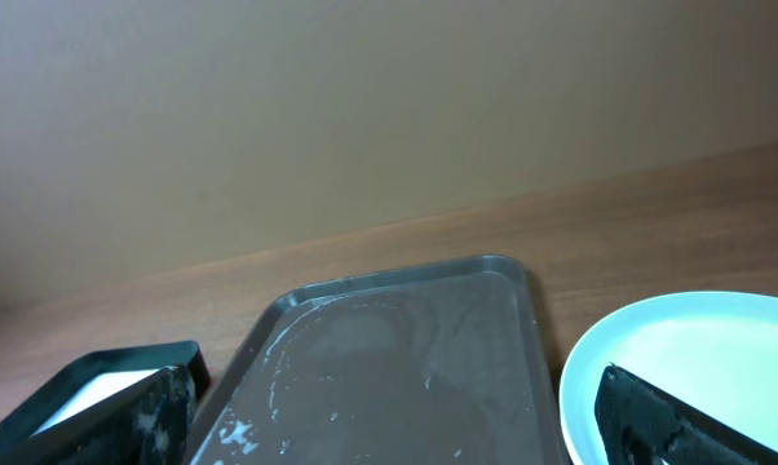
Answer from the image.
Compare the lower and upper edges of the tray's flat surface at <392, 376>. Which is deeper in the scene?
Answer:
upper
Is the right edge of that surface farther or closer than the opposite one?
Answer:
closer
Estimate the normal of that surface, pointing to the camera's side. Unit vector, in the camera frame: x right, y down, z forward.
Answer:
x=-0.29, y=-0.86, z=-0.41
